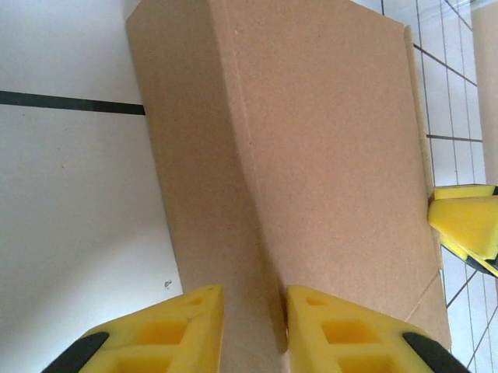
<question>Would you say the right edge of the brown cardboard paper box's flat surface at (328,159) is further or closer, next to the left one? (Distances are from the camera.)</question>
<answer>Further.</answer>
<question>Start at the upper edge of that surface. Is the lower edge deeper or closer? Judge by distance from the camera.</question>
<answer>Closer.</answer>
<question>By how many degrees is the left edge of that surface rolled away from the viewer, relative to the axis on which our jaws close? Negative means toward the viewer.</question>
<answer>-43</answer>
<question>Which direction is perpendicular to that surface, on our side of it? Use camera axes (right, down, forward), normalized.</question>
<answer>x=0.68, y=-0.09, z=-0.72</answer>
